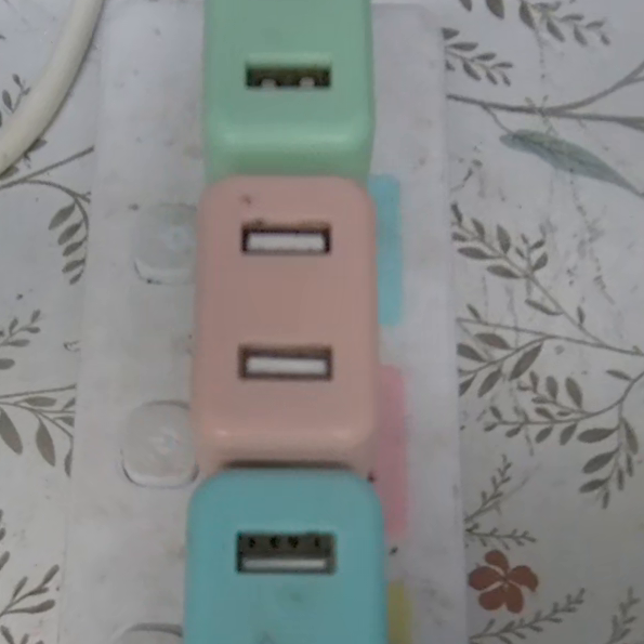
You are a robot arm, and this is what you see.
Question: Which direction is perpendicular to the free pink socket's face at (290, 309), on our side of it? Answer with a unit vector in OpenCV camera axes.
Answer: [0.06, -0.52, -0.85]

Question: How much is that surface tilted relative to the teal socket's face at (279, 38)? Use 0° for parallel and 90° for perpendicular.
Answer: 1°

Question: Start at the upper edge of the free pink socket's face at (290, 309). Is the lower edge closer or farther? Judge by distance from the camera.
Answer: closer

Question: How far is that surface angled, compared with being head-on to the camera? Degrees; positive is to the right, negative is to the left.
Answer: 1

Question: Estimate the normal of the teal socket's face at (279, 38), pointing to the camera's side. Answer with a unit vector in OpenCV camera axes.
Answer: [0.06, -0.53, -0.85]

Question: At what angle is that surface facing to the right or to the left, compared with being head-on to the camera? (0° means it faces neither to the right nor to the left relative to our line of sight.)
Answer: to the right by 1°

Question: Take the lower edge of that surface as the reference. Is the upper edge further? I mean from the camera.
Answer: yes

